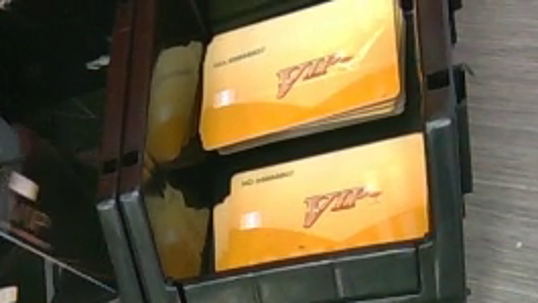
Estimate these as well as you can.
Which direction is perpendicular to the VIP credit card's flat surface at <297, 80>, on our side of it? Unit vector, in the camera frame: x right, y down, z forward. (-0.28, -0.59, -0.76)
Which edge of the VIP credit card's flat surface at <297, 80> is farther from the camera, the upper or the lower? Upper
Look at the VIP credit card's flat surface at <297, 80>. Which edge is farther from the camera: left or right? Left
